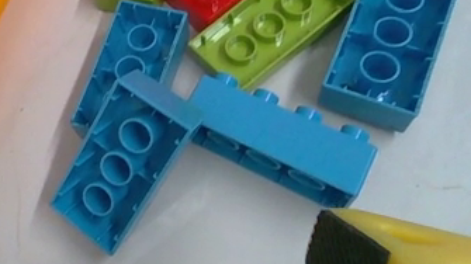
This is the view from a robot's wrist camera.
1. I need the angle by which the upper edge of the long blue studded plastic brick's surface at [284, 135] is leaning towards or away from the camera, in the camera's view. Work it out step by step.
Normal (right, down, forward): (-0.02, -0.30, -0.95)
Result: 17° away
